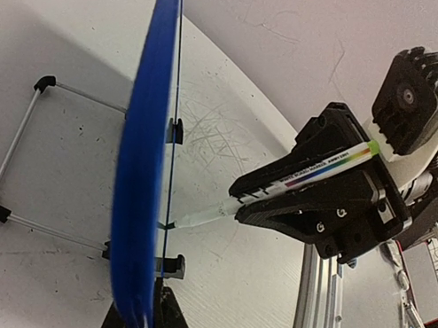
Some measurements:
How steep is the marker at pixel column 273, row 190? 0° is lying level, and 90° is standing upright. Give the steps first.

Ends: left column 166, row 227; right column 378, row 144
Axis, right to left (right, down, forward): [-0.94, 0.34, -0.02]
Up: [0.68, -0.50, -0.53]
Result: 53 degrees

